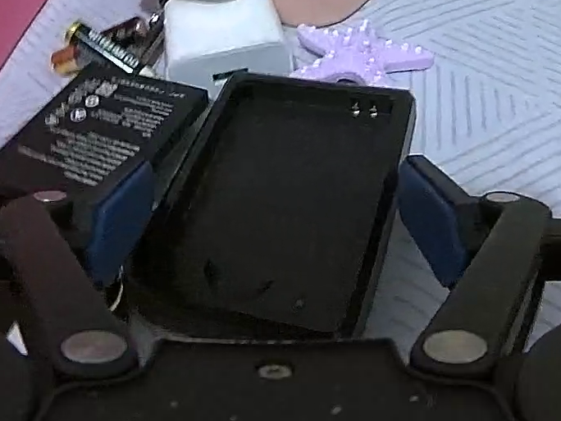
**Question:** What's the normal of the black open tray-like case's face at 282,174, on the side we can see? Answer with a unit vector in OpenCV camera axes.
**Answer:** [-0.12, -0.62, -0.78]

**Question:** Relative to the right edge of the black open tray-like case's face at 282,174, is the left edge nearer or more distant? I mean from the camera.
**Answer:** more distant

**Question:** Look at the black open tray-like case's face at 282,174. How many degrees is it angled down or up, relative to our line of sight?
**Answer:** 42 deg up

